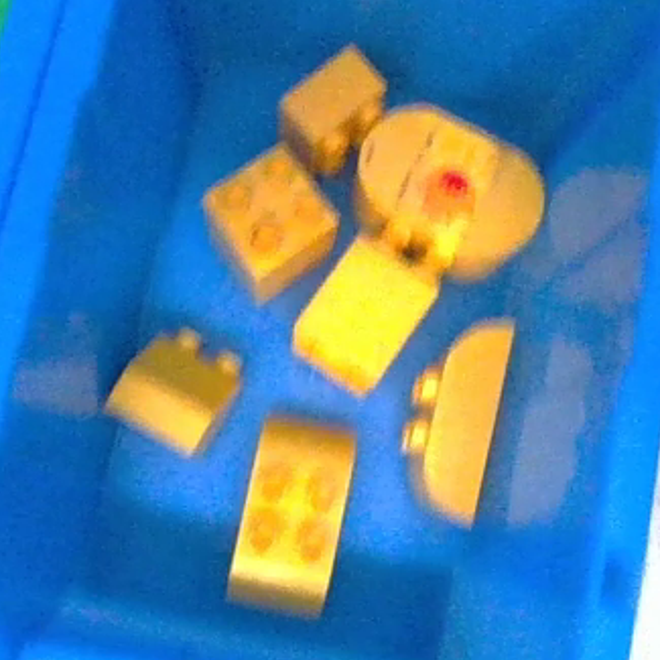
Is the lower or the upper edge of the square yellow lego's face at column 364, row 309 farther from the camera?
the upper edge

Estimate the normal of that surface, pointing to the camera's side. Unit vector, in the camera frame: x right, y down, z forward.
x=0.07, y=-0.19, z=-0.98

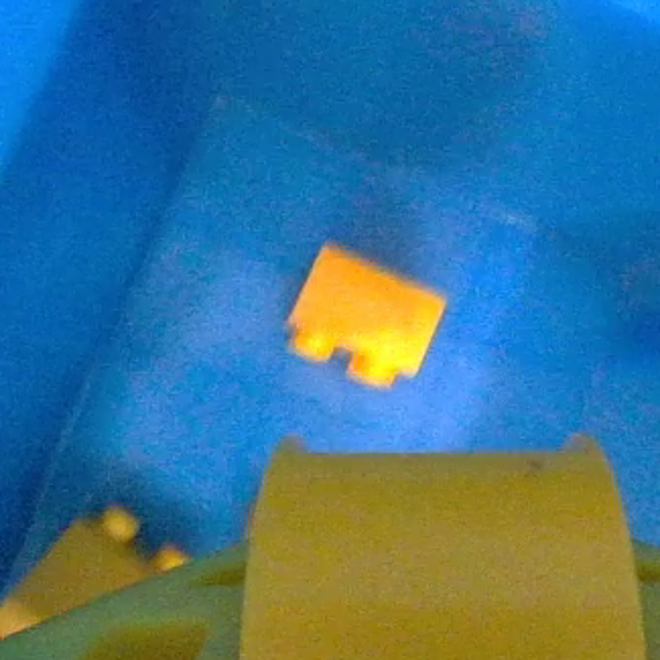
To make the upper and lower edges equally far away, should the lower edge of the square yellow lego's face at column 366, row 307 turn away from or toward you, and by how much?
turn it 3° away from me

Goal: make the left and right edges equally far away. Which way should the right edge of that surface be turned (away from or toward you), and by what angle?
turn it 7° toward me

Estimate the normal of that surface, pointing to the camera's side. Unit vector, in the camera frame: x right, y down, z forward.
x=0.07, y=-0.02, z=-1.00

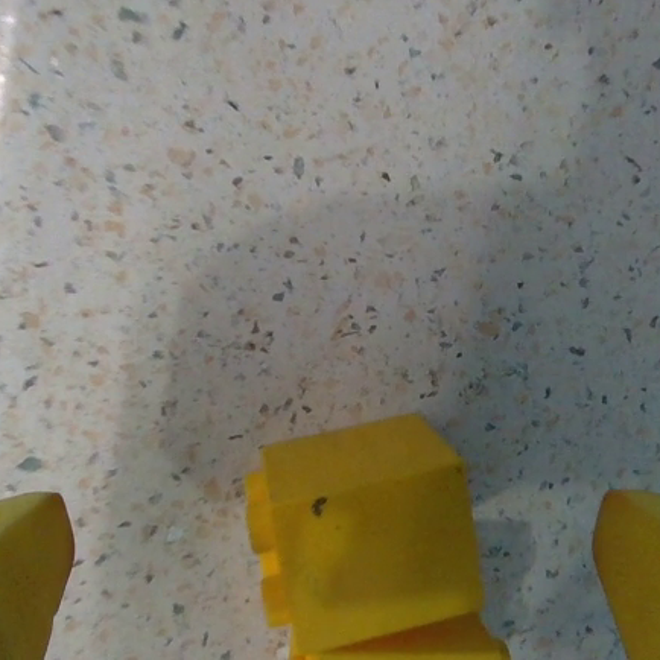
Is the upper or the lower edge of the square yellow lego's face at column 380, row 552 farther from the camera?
the lower edge

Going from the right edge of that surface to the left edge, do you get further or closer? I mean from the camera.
closer

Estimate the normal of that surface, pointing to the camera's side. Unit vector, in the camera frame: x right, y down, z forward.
x=0.13, y=0.10, z=-0.99

